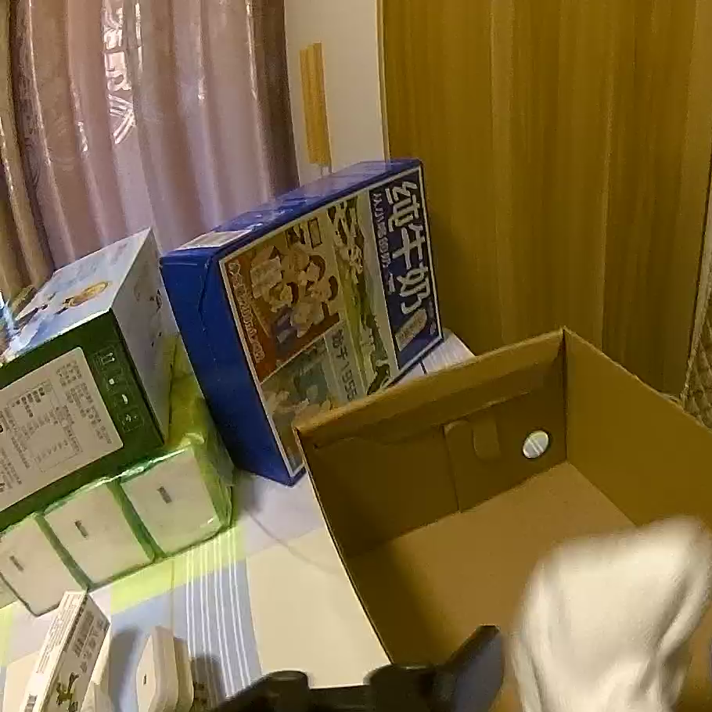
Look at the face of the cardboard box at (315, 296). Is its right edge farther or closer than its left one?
farther
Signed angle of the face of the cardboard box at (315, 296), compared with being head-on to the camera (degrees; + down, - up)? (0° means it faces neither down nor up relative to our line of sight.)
5
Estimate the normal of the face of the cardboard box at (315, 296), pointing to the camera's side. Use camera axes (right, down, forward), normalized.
x=0.75, y=0.13, z=-0.65
